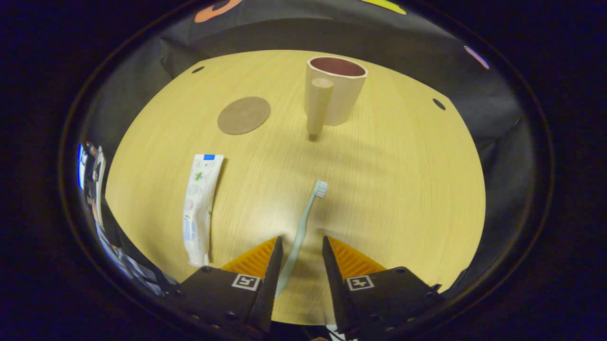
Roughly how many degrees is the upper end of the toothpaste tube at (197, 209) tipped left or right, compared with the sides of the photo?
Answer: 6 deg right
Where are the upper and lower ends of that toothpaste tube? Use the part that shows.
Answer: (210, 152) and (198, 266)
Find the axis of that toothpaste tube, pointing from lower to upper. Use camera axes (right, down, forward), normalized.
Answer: [-0.01, -0.91, 0.41]
